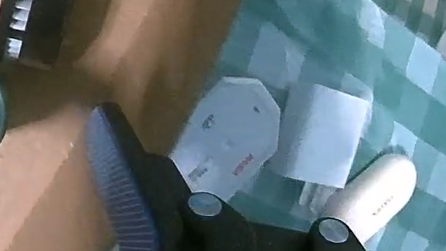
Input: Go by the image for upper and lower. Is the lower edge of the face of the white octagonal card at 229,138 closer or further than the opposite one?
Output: Further
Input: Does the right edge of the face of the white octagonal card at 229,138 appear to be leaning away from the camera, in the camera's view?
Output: Yes
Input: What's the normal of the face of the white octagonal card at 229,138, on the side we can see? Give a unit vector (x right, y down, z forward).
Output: (0.43, 0.15, -0.89)
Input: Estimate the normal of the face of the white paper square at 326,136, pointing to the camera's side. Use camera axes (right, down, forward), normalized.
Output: (0.39, 0.18, -0.90)
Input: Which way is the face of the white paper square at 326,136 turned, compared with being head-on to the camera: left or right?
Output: Right
